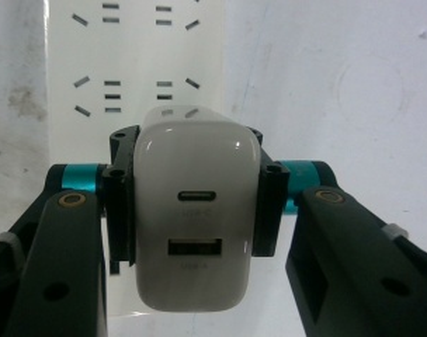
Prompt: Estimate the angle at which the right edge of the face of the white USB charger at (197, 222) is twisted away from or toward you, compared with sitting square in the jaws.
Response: Toward me by 1 deg.

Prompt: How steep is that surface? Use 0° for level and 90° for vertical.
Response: 13 deg.

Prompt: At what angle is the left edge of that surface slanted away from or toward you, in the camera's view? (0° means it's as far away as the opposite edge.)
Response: Toward me by 6 deg.

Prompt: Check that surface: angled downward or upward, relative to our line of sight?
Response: Downward.

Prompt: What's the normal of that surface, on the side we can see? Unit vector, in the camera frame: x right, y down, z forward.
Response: x=0.16, y=0.23, z=-0.96

